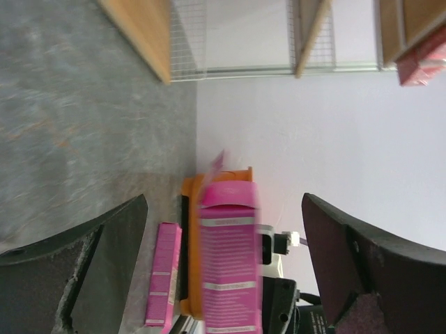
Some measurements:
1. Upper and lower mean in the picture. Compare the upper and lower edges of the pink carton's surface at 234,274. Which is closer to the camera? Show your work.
Normal (right, down, forward): [-0.01, 0.27, -0.96]
Result: Upper.
